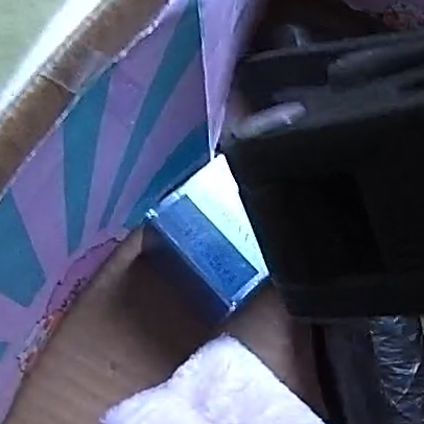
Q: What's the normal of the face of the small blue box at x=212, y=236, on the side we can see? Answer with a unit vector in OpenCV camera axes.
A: (0.11, -0.33, -0.94)
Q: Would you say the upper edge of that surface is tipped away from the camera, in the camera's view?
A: yes
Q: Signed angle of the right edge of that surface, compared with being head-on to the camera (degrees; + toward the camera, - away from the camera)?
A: -7
